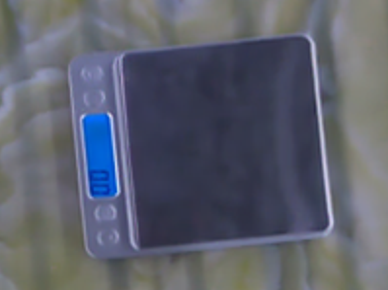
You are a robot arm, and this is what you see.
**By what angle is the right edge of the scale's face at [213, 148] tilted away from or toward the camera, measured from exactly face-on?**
7° away

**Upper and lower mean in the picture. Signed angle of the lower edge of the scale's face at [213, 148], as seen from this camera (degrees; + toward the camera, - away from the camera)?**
9

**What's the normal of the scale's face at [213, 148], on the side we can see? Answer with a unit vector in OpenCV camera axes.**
(0.10, -0.16, -0.98)

